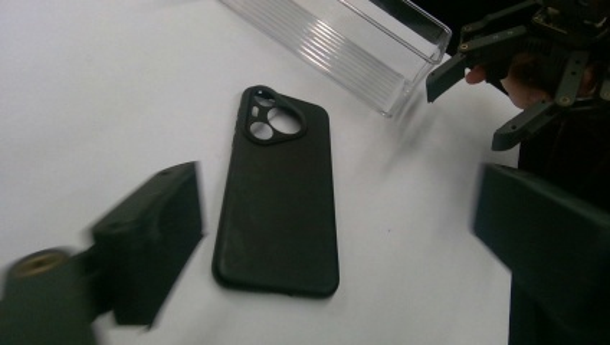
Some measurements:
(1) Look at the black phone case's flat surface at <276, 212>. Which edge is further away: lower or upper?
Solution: the upper edge
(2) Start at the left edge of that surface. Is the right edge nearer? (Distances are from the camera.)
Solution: no
